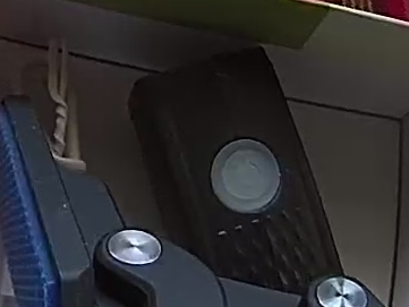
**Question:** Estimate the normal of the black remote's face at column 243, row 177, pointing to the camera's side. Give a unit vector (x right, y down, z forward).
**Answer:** [0.27, -0.31, -0.91]

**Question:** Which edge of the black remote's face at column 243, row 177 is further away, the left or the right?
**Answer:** right

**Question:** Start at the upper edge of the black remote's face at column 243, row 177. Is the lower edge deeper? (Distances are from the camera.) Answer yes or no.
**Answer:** no

